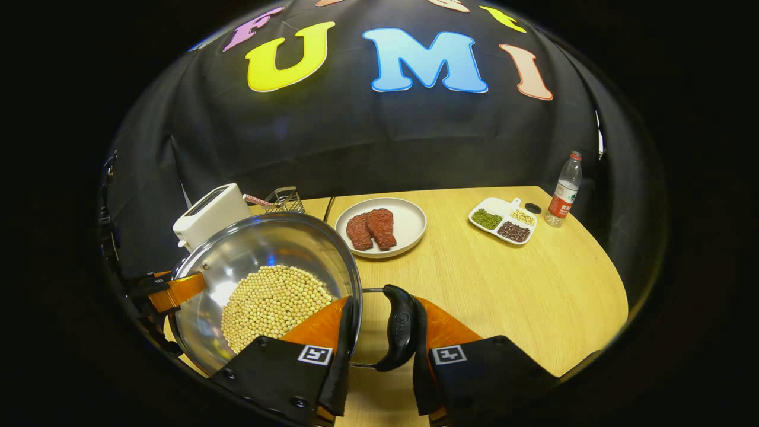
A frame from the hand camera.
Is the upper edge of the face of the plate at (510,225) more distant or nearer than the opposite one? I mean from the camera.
more distant
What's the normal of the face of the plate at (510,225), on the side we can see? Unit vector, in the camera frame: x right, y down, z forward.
x=-0.15, y=-0.80, z=-0.58
